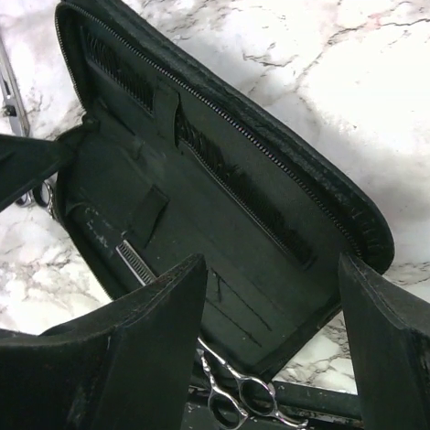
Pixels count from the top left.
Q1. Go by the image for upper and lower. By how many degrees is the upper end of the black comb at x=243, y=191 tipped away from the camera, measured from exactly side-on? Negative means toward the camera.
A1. 9

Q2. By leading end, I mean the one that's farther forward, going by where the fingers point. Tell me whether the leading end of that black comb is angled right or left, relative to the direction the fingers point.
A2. Left.

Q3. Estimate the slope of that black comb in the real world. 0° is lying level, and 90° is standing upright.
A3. 8 deg.

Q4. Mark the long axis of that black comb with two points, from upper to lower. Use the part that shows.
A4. x=171, y=114 and x=311, y=263

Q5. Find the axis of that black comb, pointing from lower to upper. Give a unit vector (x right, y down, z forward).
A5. (-0.67, -0.73, 0.15)

